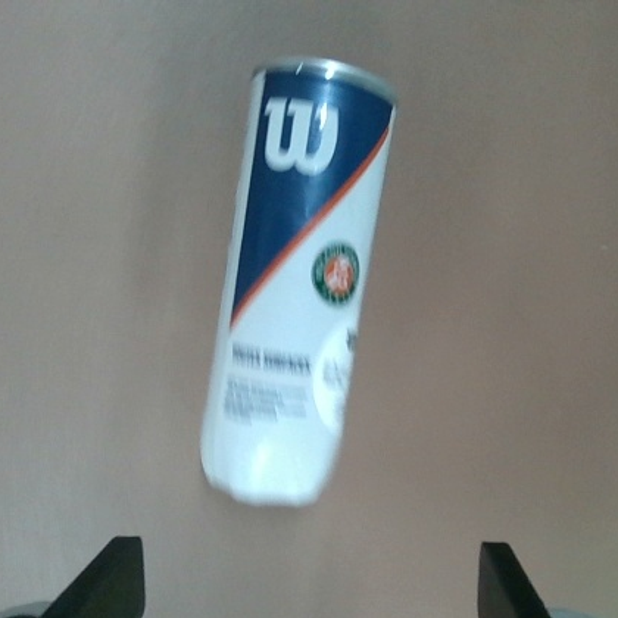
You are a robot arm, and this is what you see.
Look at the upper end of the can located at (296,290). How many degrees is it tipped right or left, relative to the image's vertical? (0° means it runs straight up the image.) Right by 10 deg.
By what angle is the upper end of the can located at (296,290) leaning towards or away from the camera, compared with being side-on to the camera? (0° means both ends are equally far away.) Towards by 2 deg.
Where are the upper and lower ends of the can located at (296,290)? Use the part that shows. (337,61) and (257,504)
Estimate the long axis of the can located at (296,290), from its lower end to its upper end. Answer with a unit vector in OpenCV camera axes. (0.18, -0.98, -0.05)
